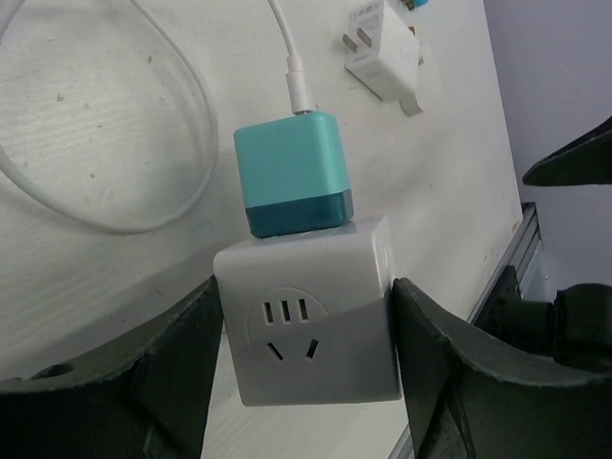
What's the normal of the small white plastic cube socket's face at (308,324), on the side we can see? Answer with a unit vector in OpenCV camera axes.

[-0.23, 0.12, -0.97]

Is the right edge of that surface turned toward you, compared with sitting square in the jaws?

Yep.

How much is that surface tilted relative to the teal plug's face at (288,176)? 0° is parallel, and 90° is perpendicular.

2 degrees.

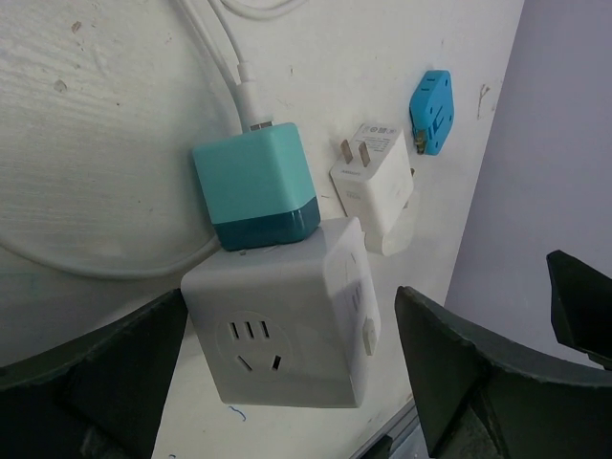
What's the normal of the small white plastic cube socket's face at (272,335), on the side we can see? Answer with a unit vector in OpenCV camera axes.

[-0.25, 0.29, -0.92]

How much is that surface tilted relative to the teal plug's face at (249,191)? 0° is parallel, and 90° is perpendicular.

2 degrees.

